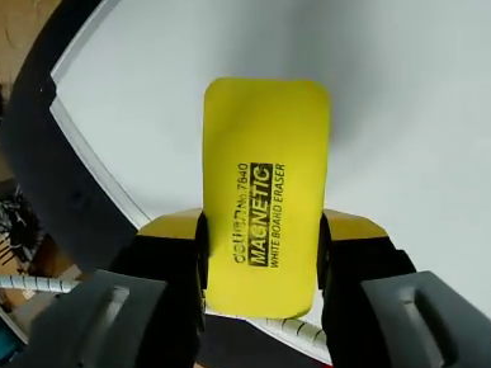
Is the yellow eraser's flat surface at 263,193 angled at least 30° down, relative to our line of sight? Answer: no
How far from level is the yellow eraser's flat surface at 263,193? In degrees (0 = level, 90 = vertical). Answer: 6°
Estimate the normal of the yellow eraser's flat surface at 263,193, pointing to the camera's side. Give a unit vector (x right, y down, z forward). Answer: x=-0.12, y=0.24, z=-0.96
